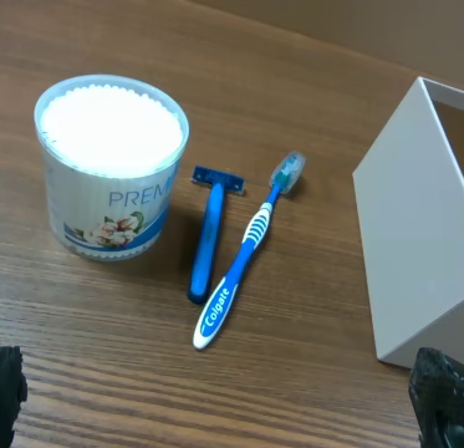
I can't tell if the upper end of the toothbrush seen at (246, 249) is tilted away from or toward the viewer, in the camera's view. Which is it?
away

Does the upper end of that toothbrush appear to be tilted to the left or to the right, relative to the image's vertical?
right

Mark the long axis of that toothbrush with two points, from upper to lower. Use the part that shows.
(296, 152) and (196, 348)

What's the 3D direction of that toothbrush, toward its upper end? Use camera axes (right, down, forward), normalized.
x=0.37, y=-0.64, z=0.67

